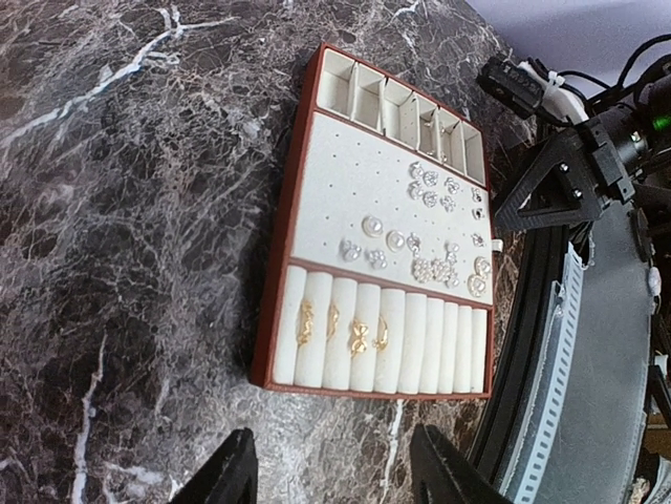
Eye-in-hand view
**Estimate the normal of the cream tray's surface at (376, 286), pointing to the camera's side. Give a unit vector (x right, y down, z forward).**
x=0.47, y=-0.22, z=-0.86

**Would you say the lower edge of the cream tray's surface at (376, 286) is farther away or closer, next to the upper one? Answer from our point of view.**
Closer.

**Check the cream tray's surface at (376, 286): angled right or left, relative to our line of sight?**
Right.

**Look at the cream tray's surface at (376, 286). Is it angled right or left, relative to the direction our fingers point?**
Right.

